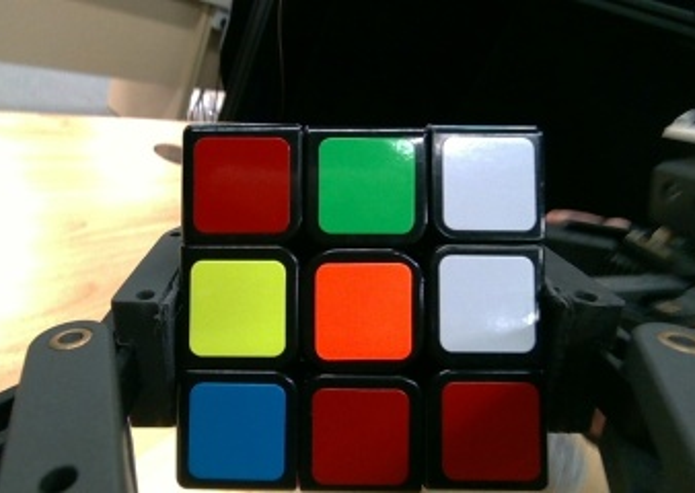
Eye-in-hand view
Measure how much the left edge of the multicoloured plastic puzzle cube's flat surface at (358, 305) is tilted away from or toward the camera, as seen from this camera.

4° toward the camera

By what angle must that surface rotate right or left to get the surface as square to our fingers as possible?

turn it 4° right

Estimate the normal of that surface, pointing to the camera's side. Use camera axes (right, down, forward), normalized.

(0.05, -0.05, -1.00)

